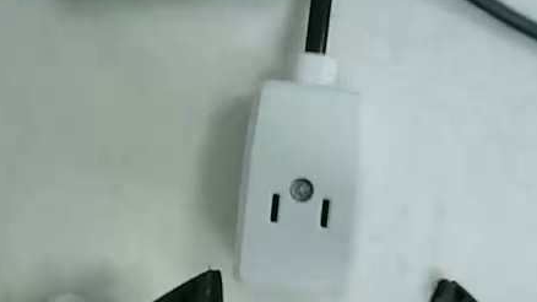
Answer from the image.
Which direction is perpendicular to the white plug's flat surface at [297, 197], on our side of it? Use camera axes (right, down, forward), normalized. x=-0.04, y=0.04, z=-1.00
